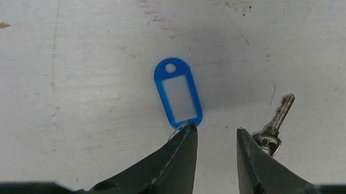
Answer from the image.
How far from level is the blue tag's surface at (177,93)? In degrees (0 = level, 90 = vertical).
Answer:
0 degrees
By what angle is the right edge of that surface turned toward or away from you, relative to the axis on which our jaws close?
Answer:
11 degrees away from me
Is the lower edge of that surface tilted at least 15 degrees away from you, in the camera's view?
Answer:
yep
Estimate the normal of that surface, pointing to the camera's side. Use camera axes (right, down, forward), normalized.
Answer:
(0.01, 0.41, -0.91)
